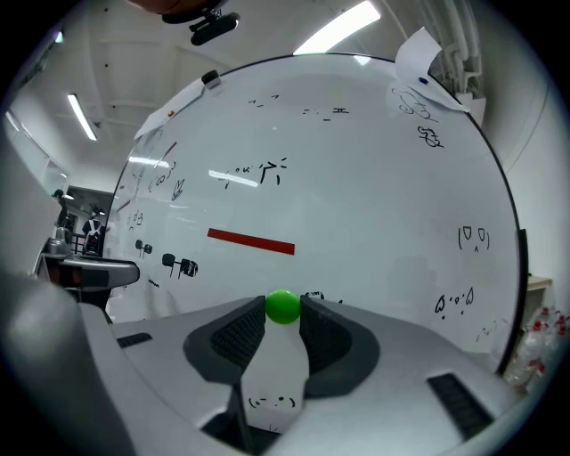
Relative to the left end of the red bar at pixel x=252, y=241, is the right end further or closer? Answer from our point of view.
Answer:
closer
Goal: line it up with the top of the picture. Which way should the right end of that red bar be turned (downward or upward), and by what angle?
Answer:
turn it 11° up
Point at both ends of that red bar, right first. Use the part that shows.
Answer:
x=295, y=249 and x=208, y=232
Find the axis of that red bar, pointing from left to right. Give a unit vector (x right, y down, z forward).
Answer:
x=0.96, y=0.14, z=-0.23
